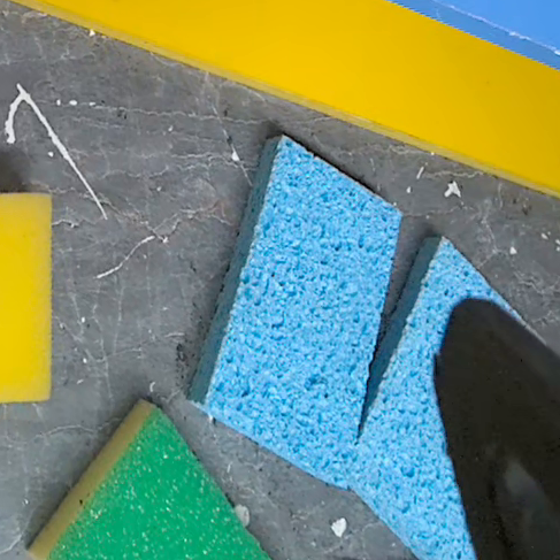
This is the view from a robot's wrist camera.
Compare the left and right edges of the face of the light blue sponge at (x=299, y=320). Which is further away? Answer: Right
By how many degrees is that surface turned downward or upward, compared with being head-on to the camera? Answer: Down by 2°
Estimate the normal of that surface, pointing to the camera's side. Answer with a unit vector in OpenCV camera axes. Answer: (0.57, 0.00, -0.82)
